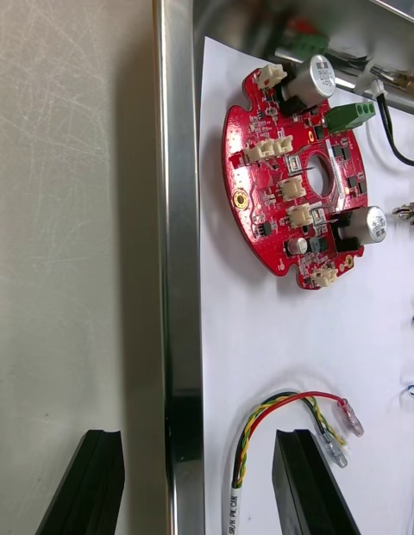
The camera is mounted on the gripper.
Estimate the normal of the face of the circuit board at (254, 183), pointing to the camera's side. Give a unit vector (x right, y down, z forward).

x=0.49, y=-0.02, z=-0.87

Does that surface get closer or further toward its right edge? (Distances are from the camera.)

Further

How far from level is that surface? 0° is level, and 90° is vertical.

2 degrees

